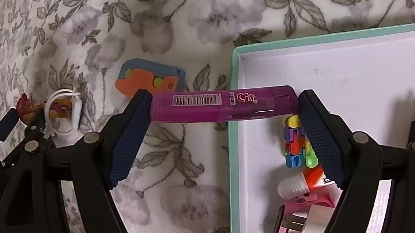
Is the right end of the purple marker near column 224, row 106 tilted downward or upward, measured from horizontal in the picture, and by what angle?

upward by 5 degrees

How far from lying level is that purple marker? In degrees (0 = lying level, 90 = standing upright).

18 degrees

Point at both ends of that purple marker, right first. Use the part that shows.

column 298, row 97 and column 150, row 110

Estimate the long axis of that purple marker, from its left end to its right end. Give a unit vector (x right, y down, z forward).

x=1.00, y=-0.08, z=0.00

